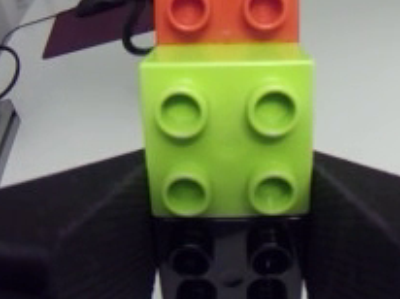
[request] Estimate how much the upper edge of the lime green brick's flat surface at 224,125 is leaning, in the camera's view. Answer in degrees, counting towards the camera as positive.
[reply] 19
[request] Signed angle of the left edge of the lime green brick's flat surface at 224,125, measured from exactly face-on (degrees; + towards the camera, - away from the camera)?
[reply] 0
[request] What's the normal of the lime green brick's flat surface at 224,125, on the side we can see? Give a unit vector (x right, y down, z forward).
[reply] x=-0.05, y=0.37, z=-0.93
